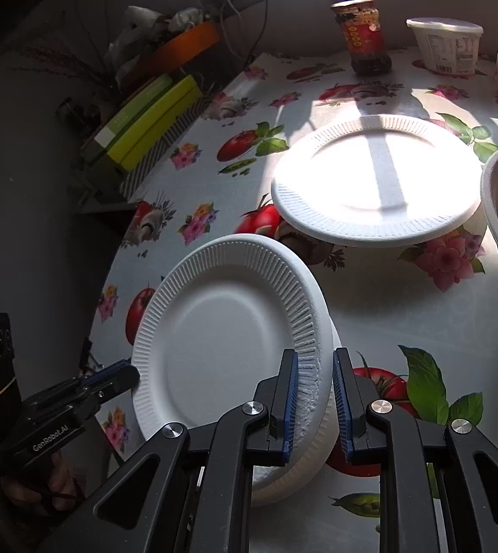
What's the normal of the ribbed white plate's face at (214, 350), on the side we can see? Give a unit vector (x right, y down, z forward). x=-0.59, y=-0.38, z=-0.72
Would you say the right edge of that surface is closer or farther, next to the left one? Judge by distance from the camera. Closer.
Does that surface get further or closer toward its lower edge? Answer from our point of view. Closer.
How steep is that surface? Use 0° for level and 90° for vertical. 5 deg.
